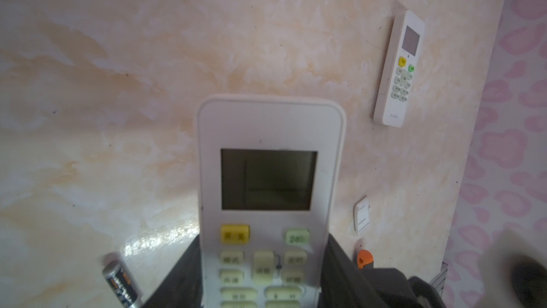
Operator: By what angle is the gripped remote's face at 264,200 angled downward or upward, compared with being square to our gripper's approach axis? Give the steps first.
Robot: Normal (right, down, forward): (0.11, 0.37, -0.92)
Fingers: (-0.06, -0.53, 0.85)
Result: 10 degrees up
